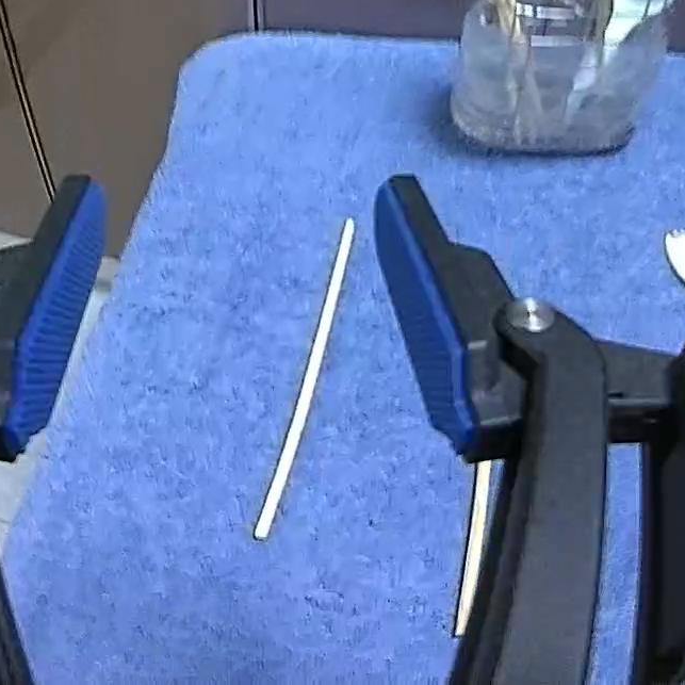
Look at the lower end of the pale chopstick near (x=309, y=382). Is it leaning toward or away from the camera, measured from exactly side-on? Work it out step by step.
Ends: lower (x=260, y=540); upper (x=351, y=218)
Axis, upper to lower (right, down, forward): x=-0.18, y=0.85, z=-0.50
Result: toward
